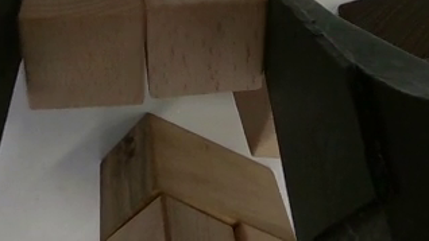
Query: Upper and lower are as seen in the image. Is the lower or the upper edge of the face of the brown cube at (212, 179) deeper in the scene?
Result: upper
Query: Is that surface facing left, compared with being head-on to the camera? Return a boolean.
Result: false
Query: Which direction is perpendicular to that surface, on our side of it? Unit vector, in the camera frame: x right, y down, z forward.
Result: (0.64, -0.59, -0.49)
